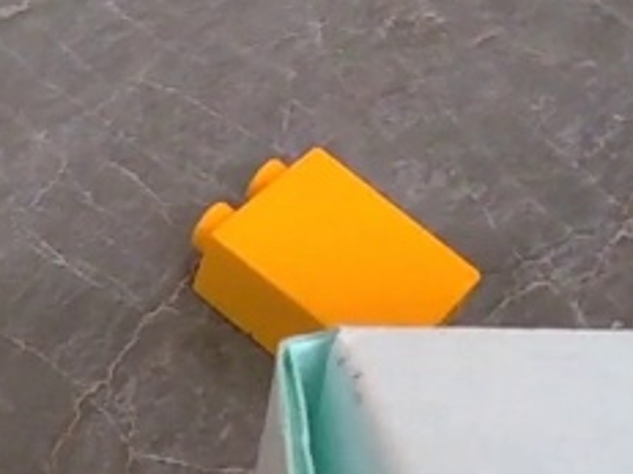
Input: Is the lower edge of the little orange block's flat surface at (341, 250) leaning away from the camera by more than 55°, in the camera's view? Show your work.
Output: Normal (right, down, forward): [0.28, -0.63, -0.72]
Result: No.
